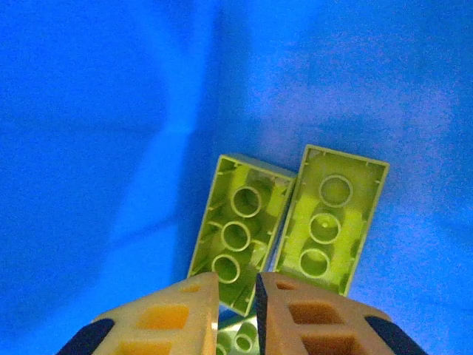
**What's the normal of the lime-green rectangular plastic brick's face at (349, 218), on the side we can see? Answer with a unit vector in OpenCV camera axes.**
x=-0.30, y=0.08, z=-0.95

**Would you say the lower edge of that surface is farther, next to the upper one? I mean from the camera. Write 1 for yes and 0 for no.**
1

